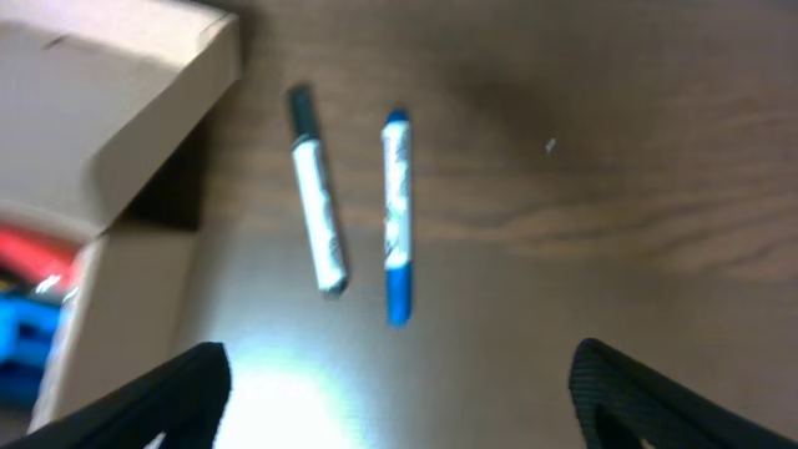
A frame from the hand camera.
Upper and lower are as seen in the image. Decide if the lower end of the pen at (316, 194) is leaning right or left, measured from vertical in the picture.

right

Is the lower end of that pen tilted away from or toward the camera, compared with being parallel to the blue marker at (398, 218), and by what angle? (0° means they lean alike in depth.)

3° toward the camera

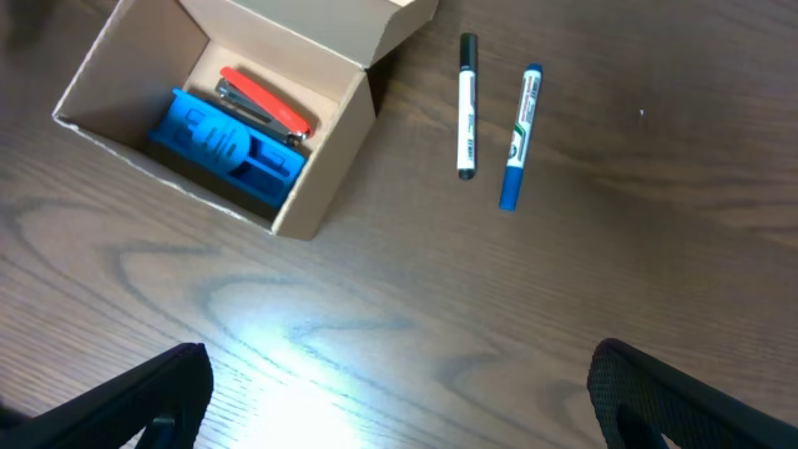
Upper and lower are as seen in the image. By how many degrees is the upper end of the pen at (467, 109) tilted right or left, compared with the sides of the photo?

1° right

